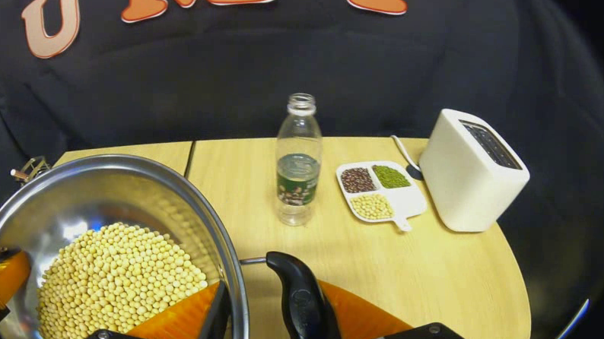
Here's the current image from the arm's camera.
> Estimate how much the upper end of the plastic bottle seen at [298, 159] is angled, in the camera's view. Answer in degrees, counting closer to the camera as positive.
31
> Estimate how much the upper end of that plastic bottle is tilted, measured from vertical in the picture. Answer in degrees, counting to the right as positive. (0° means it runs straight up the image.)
4
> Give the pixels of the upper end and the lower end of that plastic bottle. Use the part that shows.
[302, 93] and [292, 225]
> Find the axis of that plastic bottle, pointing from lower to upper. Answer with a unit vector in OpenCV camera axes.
(0.07, -0.86, -0.50)
